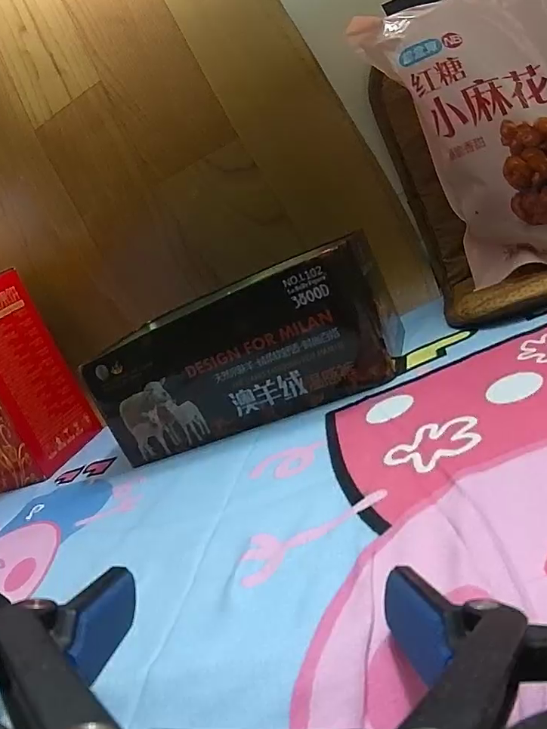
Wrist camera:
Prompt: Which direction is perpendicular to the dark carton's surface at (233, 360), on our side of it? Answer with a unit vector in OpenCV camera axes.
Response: (-0.26, 0.34, -0.90)

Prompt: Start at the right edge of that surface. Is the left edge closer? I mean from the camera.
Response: No

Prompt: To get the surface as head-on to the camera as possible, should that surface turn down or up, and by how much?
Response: Turn it 21° up

